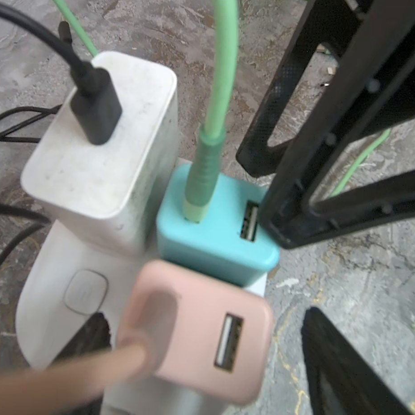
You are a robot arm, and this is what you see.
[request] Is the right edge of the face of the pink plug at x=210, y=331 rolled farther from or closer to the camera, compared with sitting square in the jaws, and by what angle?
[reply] 4° farther
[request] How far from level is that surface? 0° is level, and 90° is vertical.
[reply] 3°
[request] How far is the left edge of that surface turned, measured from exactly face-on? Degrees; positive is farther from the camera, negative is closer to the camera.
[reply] -5
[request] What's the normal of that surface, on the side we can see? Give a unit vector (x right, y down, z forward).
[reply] (0.08, -0.26, -0.96)
